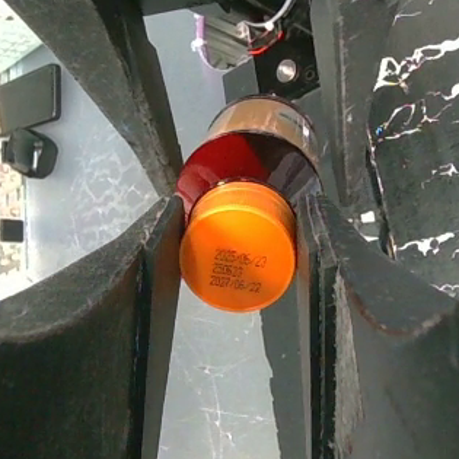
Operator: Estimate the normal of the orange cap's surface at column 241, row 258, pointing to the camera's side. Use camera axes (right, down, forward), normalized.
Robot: (-0.12, 0.43, -0.89)
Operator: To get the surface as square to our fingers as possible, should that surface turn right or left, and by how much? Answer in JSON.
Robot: {"turn": "right", "degrees": 5}
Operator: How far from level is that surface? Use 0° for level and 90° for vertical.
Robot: 46°
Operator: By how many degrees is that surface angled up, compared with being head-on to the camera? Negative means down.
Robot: -29
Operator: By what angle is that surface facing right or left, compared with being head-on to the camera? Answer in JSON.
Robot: {"direction": "left", "degrees": 6}
